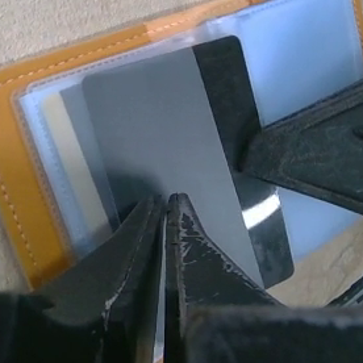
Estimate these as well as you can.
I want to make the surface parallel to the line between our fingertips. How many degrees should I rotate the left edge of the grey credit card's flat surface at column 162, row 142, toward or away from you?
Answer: turn it away from me by 28 deg
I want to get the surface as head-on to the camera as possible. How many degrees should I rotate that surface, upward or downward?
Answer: turn it up by 4 deg
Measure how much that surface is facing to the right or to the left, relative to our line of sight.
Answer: right by 26 deg
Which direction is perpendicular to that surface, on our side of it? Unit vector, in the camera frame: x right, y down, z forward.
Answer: (0.47, 0.13, -0.87)
